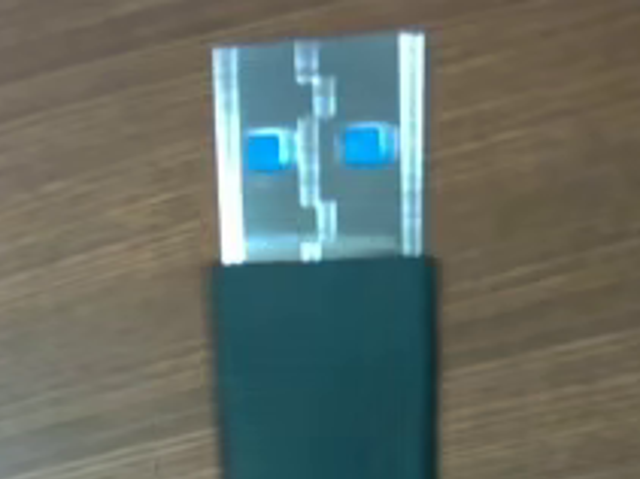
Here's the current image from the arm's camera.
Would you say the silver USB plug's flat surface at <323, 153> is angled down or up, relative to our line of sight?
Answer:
Up.
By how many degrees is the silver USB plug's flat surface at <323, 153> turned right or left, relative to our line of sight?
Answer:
11 degrees left.
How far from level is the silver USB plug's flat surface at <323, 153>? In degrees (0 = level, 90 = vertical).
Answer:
14 degrees.
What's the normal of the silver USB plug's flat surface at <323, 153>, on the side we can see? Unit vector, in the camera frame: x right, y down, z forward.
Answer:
(-0.18, -0.16, -0.97)
